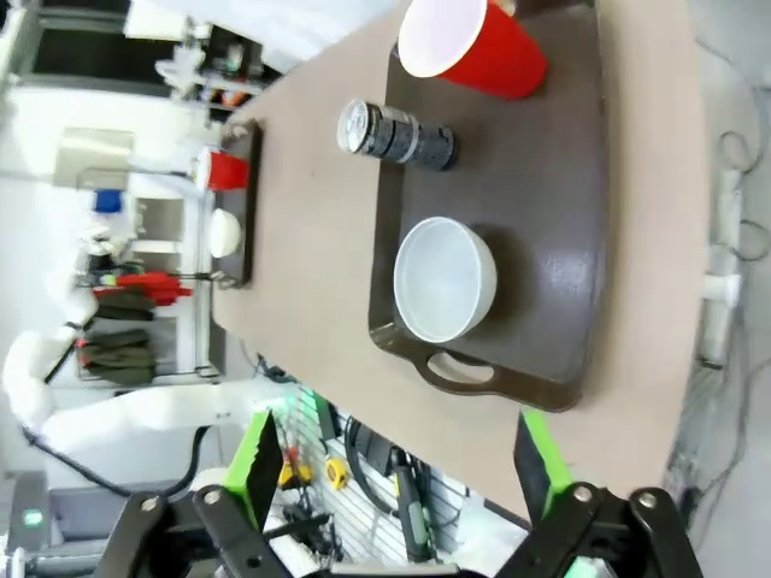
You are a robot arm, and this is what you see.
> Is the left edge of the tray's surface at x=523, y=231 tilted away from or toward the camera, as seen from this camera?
away from the camera
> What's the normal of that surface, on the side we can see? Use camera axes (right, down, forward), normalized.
(-0.79, 0.00, -0.61)
